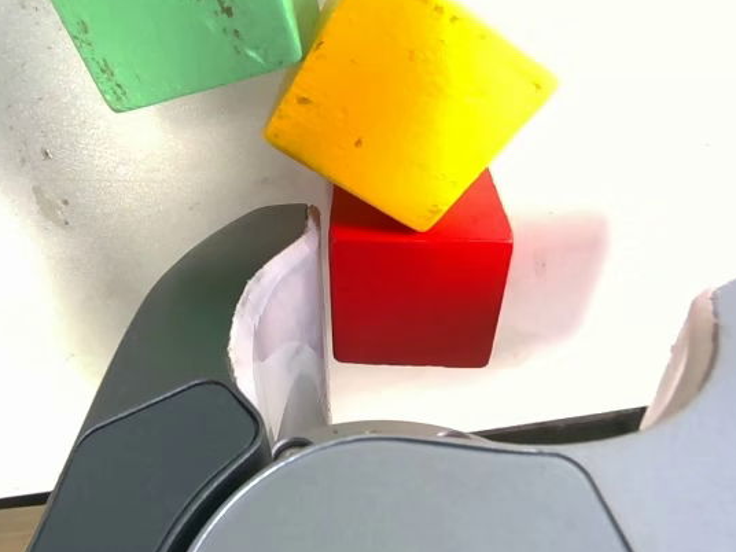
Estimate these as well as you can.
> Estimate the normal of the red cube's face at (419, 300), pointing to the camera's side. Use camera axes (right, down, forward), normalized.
[-0.02, 0.59, -0.81]
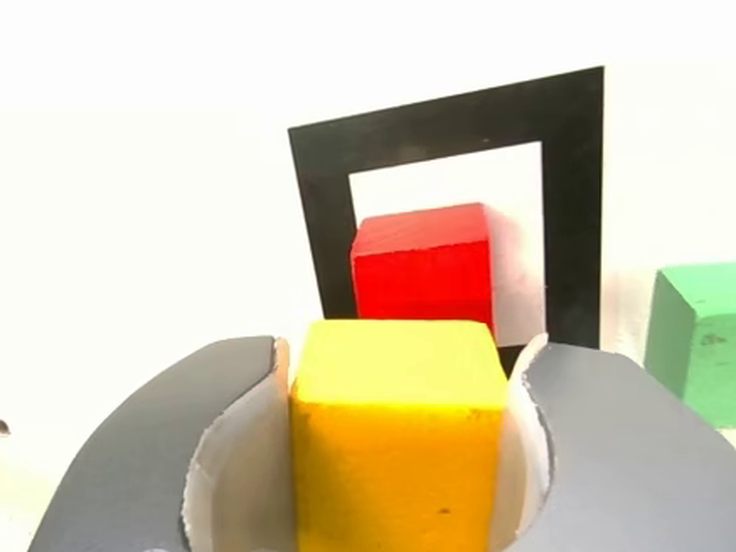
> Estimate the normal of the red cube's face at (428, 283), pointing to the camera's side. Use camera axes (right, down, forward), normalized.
[-0.10, 0.30, -0.95]
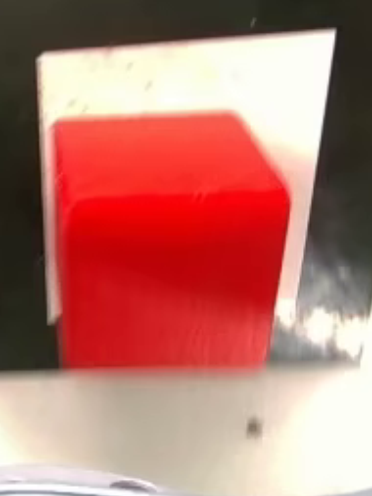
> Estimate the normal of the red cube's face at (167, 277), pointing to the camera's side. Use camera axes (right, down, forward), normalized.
[0.20, 0.49, -0.85]
